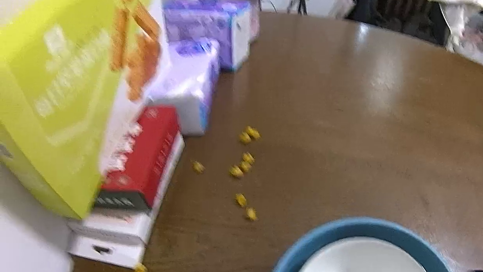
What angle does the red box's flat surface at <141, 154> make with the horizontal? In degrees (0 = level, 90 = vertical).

2°

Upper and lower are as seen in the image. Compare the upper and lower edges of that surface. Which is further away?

upper

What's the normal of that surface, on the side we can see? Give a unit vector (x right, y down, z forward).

x=-0.06, y=-0.70, z=-0.72

